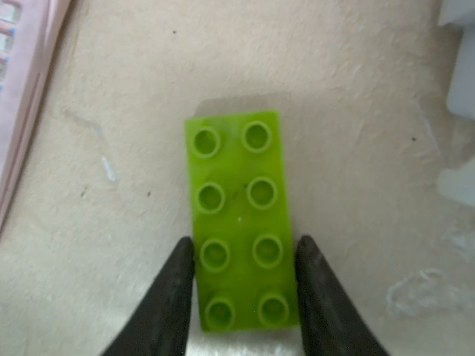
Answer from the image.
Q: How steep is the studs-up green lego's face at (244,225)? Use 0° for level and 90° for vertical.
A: 2 deg
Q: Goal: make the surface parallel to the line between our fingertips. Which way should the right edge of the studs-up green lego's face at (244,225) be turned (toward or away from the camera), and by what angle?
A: turn it away from the camera by 3 deg
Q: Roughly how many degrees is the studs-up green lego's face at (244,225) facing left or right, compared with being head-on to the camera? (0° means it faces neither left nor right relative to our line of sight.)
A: left by 3 deg
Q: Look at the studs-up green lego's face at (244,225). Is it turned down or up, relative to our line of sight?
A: down
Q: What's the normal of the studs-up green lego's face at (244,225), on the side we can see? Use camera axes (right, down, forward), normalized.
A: (-0.07, 0.15, -0.99)
